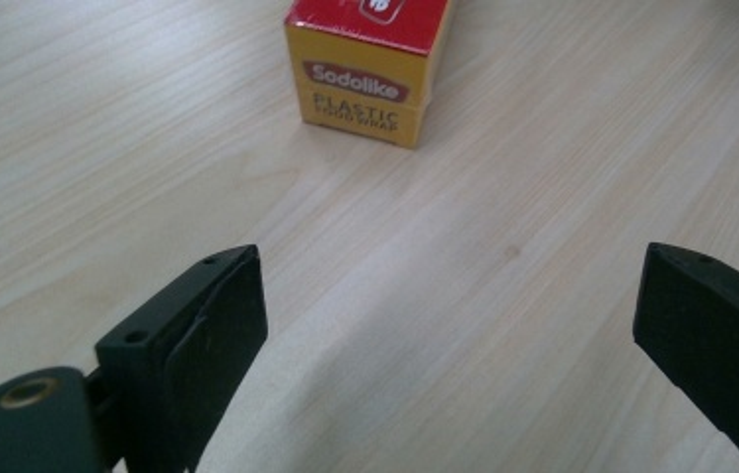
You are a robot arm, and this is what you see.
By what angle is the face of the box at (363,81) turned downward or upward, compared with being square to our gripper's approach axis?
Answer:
43 deg down
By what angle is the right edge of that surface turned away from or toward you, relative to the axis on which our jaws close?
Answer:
12 deg toward
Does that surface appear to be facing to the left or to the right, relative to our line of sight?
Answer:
Left
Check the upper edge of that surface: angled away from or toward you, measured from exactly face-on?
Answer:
Toward
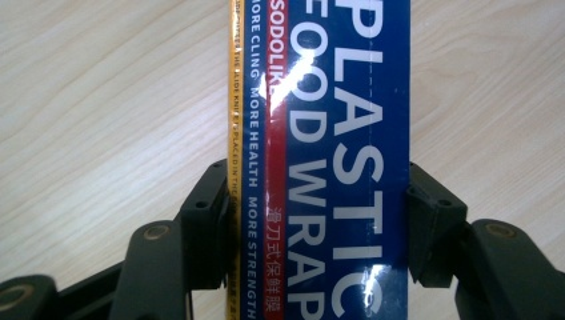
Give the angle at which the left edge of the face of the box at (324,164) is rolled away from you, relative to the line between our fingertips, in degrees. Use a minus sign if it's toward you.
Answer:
-6
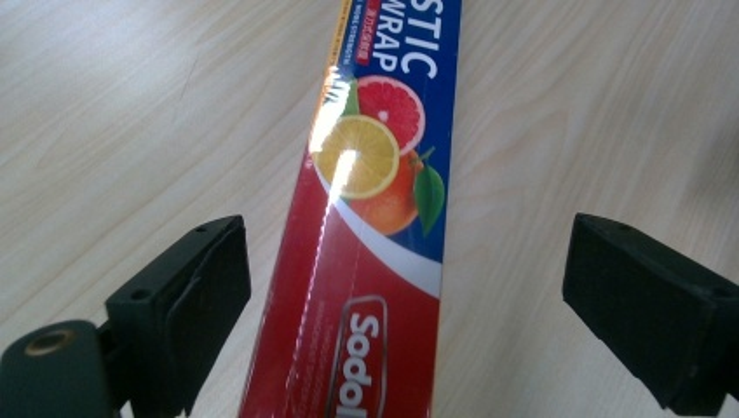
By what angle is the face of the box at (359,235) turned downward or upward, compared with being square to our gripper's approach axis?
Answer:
37 deg up
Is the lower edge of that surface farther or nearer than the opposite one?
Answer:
Nearer
